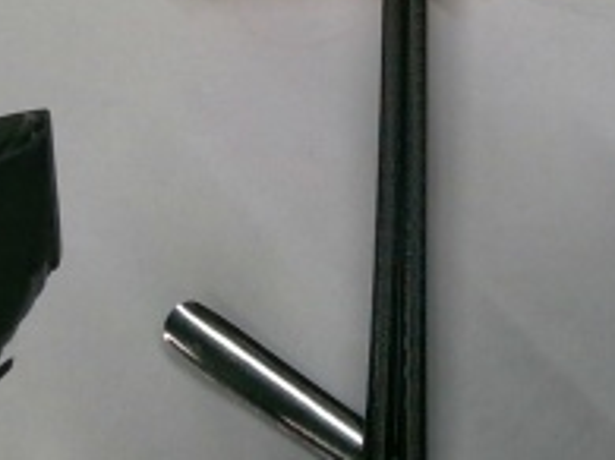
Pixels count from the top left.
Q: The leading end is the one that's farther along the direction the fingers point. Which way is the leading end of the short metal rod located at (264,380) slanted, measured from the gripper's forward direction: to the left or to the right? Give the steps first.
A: Ends: left (166,316); right (366,447)
Axis, right to left (right, down, forward): x=-0.84, y=-0.44, z=0.32
Fingers: x=0.00, y=-0.49, z=0.87
Result: to the left
